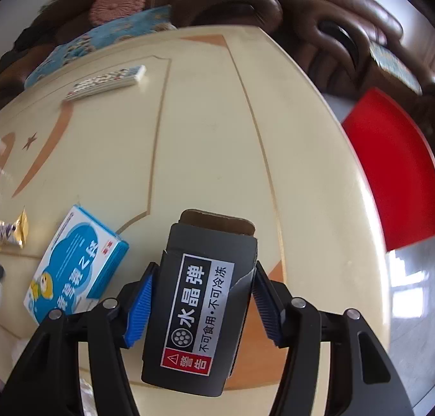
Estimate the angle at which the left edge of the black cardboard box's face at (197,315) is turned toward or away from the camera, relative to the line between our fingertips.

1° away

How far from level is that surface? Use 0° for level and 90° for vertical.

5°

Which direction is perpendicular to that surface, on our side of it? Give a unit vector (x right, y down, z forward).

[0.06, -0.43, -0.90]

